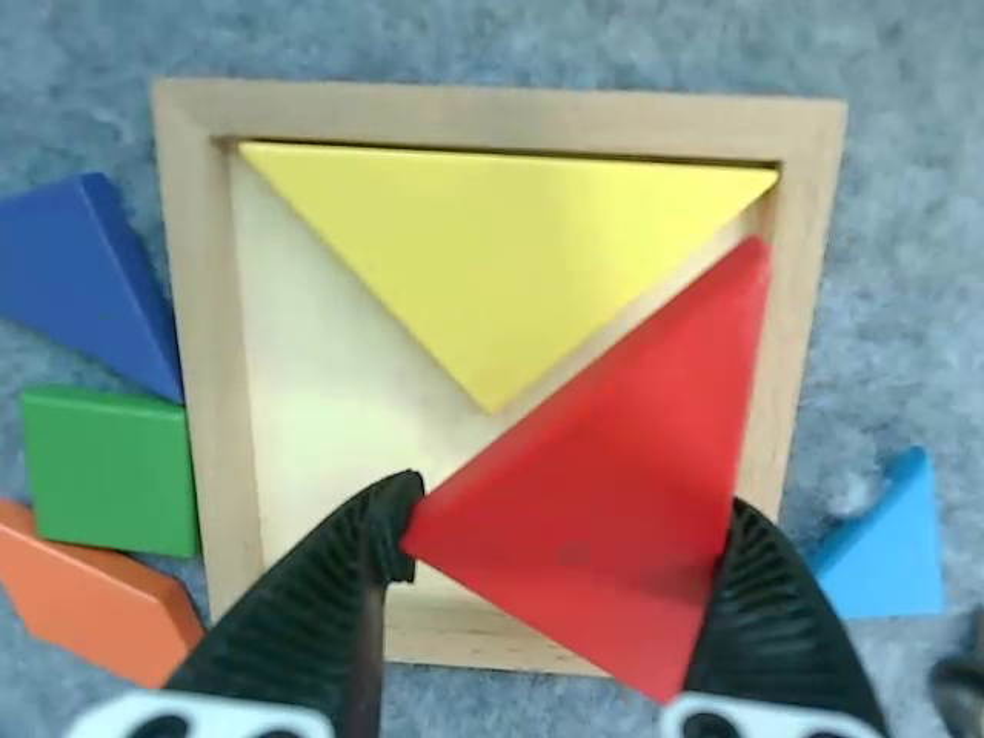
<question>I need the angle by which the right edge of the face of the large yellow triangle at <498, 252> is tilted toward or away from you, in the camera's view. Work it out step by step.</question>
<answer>Normal (right, down, forward): [-0.08, 0.30, -0.95]
Result: toward me by 4°</answer>
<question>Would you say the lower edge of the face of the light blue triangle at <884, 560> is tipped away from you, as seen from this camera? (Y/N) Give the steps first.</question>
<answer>Normal (right, down, forward): [-0.16, 0.21, -0.96]
Result: Y</answer>
